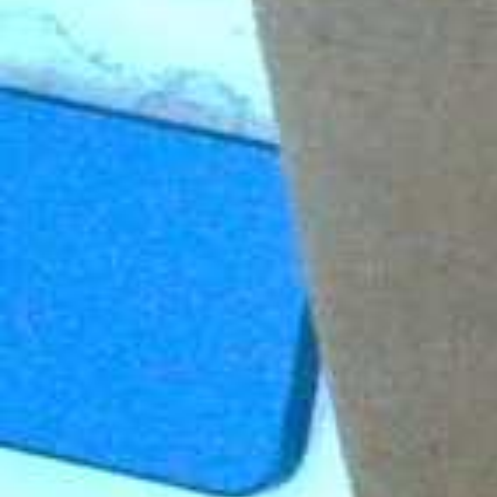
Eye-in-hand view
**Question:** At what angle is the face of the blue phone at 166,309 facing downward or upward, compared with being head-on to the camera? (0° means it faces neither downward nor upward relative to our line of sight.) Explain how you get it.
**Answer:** Normal (right, down, forward): (-0.60, 0.02, -0.80)
Result: 4° downward

